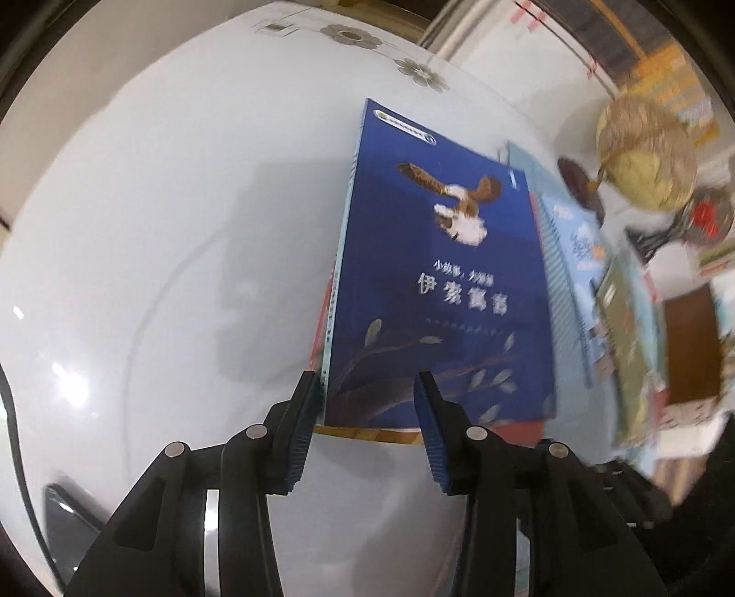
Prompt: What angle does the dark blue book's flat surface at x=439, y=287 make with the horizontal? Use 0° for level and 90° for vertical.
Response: 2°

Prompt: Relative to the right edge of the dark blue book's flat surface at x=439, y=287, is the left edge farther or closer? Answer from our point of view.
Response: Closer

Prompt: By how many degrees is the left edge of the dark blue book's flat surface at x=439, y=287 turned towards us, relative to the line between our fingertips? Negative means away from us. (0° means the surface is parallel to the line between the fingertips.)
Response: 19

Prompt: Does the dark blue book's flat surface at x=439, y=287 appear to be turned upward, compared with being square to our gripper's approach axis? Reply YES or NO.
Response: YES

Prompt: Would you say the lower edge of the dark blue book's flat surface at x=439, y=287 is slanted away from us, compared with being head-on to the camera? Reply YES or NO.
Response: NO

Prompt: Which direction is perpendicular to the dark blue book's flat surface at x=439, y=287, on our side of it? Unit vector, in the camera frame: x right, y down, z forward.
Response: x=0.35, y=-0.24, z=-0.91

